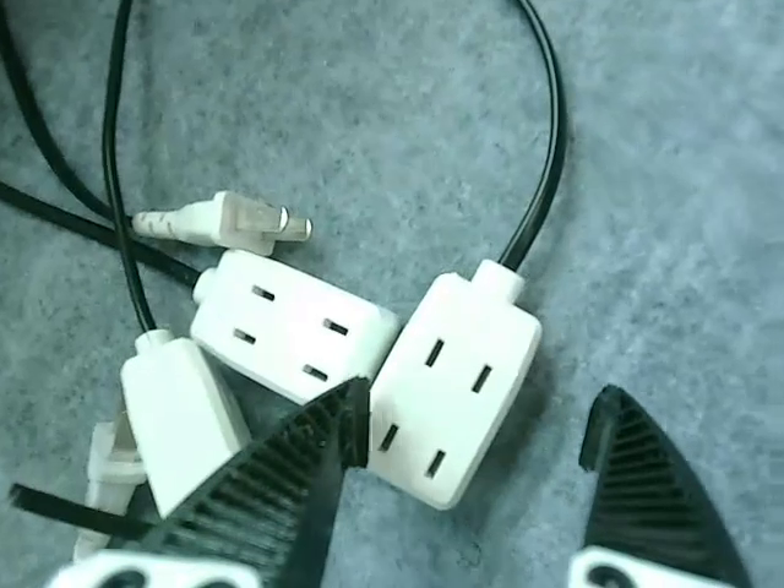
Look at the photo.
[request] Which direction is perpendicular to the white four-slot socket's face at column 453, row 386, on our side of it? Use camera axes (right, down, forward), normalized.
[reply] (-0.19, -0.17, -0.97)
